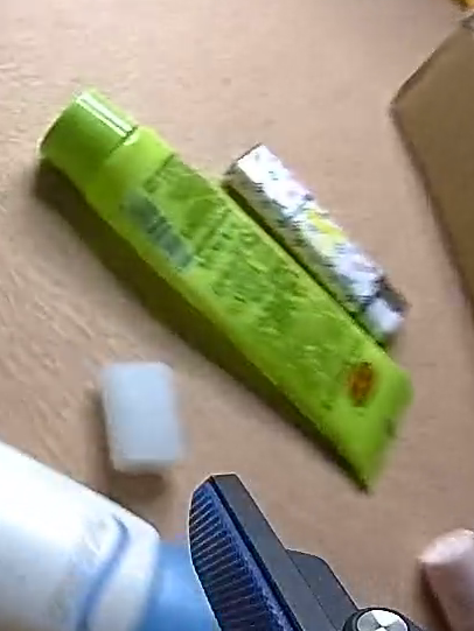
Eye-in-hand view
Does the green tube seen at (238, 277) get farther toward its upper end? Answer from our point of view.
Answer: no
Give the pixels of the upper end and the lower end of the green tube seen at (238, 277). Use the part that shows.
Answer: (64, 110) and (402, 453)
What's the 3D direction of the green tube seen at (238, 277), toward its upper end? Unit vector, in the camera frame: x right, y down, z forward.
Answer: x=-0.69, y=-0.68, z=-0.24
